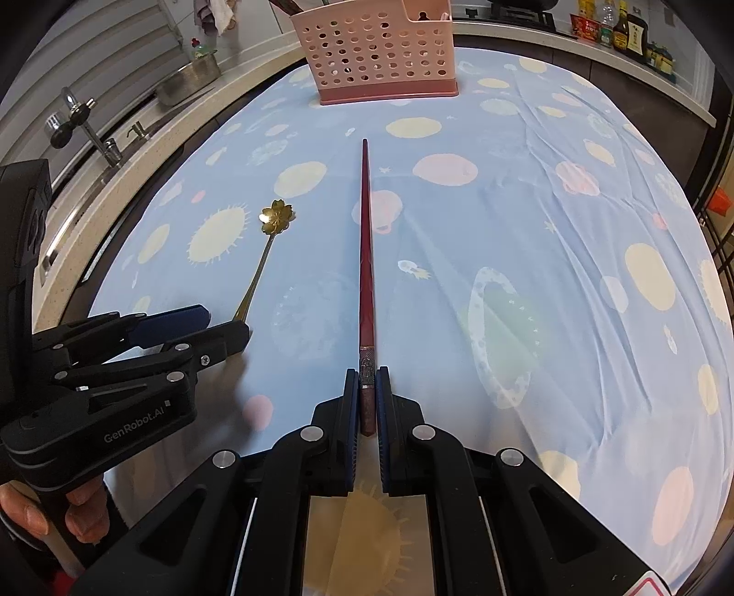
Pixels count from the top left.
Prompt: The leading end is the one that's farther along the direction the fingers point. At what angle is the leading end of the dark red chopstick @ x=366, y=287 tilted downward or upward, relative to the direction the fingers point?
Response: up by 45°

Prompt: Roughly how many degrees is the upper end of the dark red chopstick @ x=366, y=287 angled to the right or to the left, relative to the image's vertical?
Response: left by 1°

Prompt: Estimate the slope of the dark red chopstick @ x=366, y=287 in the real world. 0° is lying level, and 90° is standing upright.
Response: 2°

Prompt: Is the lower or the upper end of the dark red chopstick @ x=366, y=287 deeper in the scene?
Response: upper

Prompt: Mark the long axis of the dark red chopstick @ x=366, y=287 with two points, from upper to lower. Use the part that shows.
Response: x=364, y=139 and x=368, y=437

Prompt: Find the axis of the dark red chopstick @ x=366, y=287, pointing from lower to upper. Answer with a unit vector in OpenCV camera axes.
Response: [-0.01, -0.85, 0.53]

